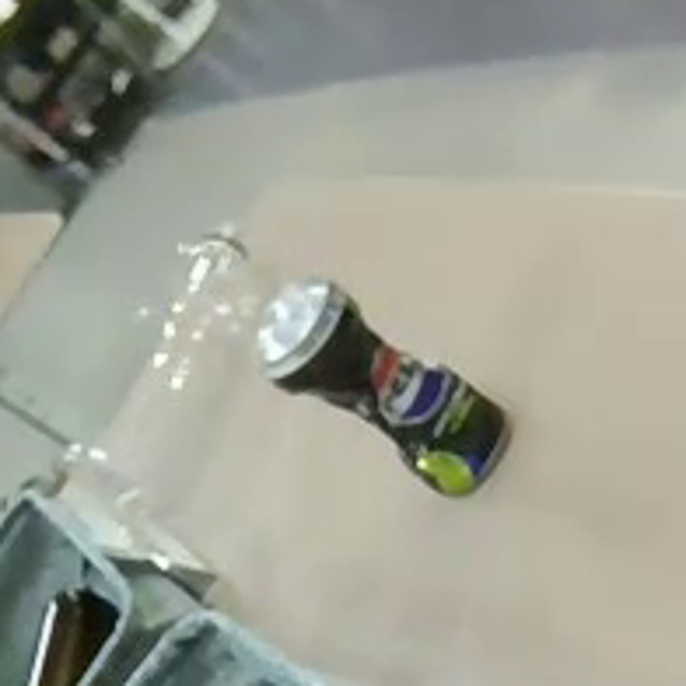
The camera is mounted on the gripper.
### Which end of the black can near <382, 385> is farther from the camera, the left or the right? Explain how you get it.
Ends: left <266, 311>; right <496, 462>
Axis, right to left (right, down, forward): [-0.76, -0.49, -0.42]
Result: Right.

